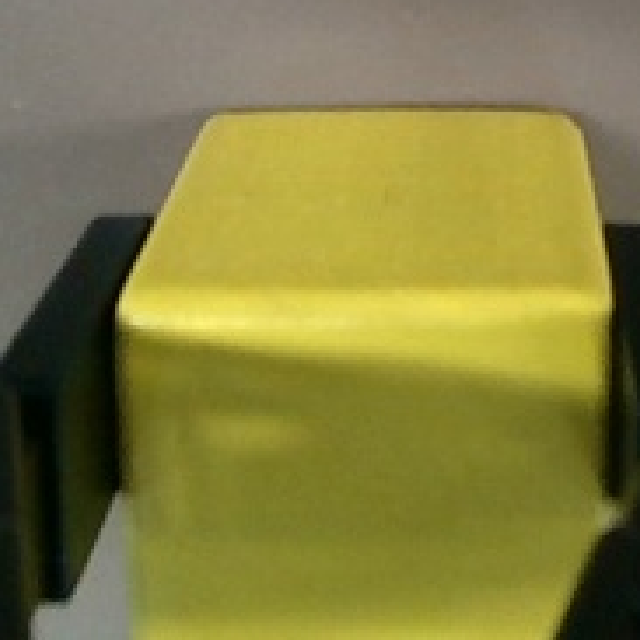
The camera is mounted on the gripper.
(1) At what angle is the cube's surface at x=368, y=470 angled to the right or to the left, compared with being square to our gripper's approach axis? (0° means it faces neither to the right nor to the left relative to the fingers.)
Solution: 2 deg to the right
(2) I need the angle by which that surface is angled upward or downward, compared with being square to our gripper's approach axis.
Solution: 2 deg downward
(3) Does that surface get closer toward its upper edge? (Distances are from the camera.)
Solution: Yes
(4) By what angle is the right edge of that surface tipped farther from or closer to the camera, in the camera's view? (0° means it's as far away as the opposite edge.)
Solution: 2 deg closer to the camera
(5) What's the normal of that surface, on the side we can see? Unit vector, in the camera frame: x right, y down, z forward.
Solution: (-0.07, 0.48, -0.87)
